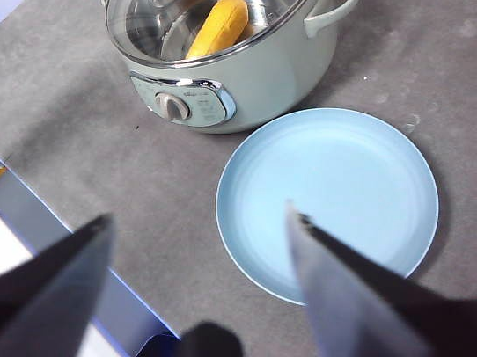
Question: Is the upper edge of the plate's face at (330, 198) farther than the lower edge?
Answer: Yes.

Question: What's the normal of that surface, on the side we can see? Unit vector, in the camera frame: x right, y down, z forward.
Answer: [-0.25, -0.43, -0.87]

